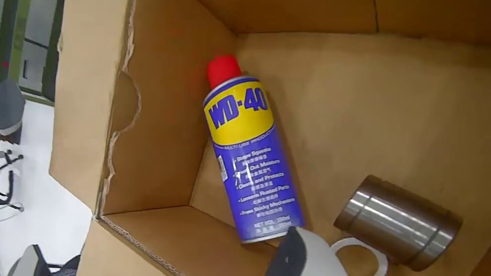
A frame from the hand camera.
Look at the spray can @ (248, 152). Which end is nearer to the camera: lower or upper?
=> Lower.
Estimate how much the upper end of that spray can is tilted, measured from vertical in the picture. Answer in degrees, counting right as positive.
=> -15
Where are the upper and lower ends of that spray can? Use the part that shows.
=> (222, 55) and (270, 238)
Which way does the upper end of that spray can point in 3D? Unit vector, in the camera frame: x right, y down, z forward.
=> [-0.28, -0.93, 0.25]
